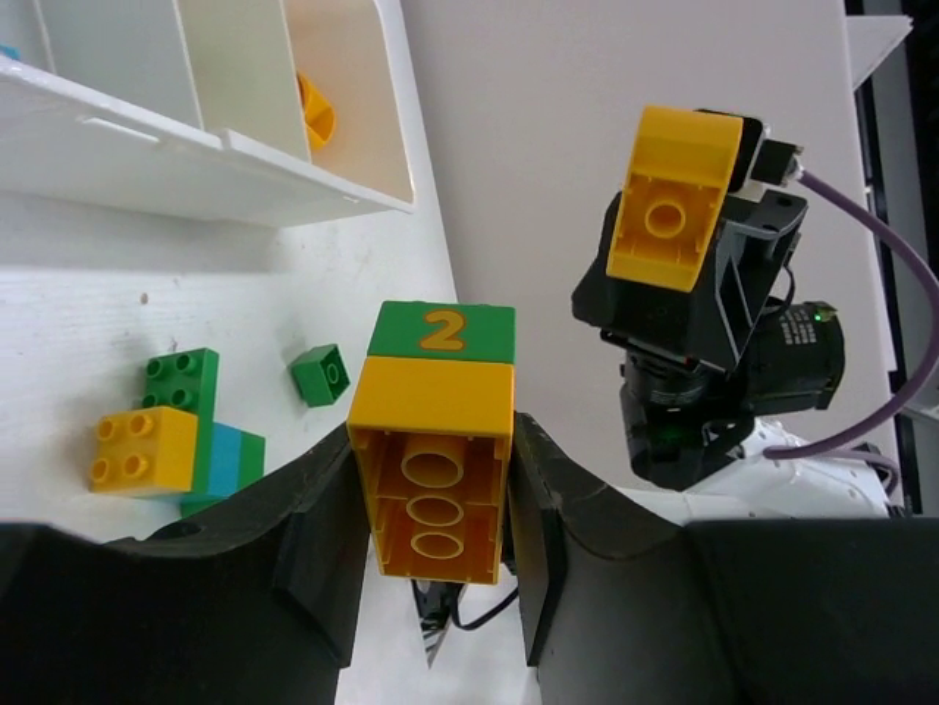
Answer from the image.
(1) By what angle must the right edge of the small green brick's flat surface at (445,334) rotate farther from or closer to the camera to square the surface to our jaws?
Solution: Turn it closer to the camera by 2 degrees.
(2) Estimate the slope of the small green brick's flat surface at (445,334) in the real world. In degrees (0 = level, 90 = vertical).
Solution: 72 degrees.
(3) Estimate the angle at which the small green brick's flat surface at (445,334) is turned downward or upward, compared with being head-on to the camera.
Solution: Up by 51 degrees.
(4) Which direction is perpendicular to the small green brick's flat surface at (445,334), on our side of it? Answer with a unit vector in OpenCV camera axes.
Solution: [0.03, -0.76, -0.65]
